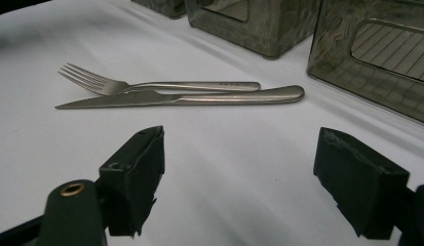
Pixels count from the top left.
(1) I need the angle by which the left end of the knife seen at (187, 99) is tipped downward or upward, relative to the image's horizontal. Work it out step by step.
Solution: Ends: left (55, 102); right (304, 96)
Result: 1 deg down
